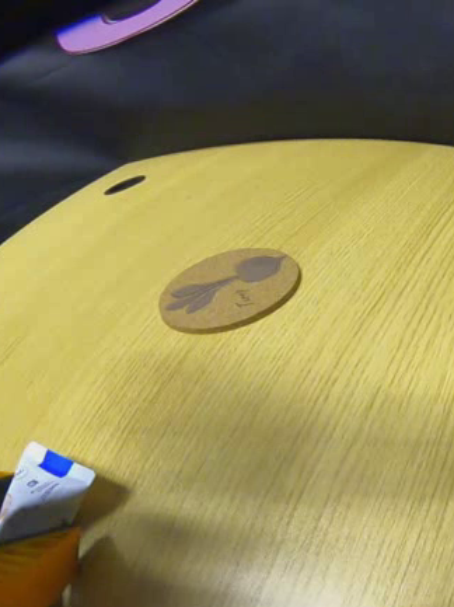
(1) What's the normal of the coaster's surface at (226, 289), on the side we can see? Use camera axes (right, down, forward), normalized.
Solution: [-0.29, -0.76, -0.59]
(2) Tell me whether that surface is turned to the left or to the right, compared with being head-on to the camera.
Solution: Left.
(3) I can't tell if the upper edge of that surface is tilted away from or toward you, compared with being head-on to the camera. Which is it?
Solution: Away.
